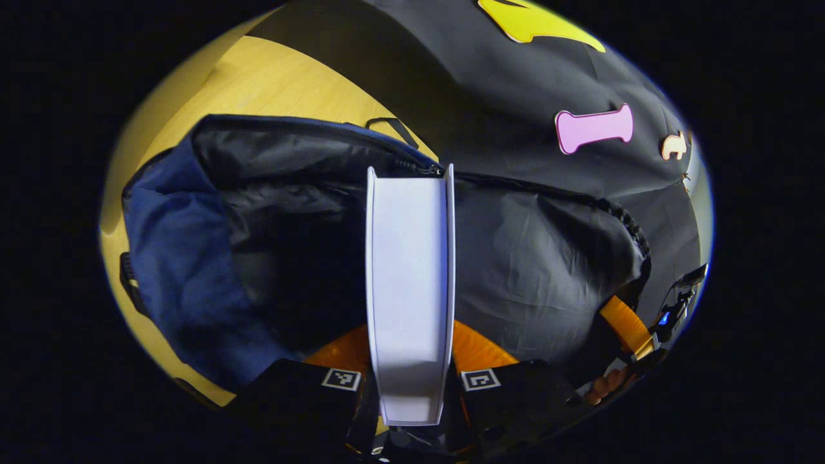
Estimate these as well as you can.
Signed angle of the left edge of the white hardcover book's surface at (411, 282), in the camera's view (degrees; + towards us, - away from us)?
0

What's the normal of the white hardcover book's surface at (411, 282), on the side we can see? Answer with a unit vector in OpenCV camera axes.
x=0.01, y=-0.14, z=-0.99

